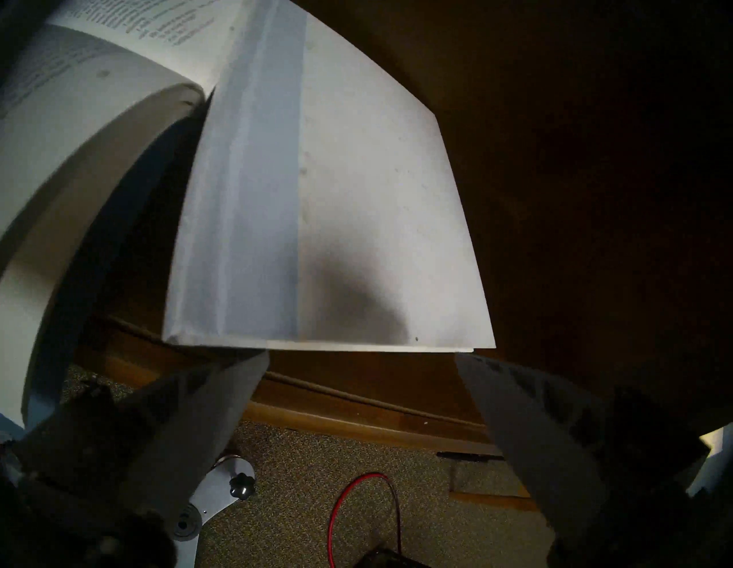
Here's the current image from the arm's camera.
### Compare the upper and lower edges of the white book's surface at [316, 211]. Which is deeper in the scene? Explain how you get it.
Normal (right, down, forward): x=0.67, y=-0.29, z=-0.69
Result: upper

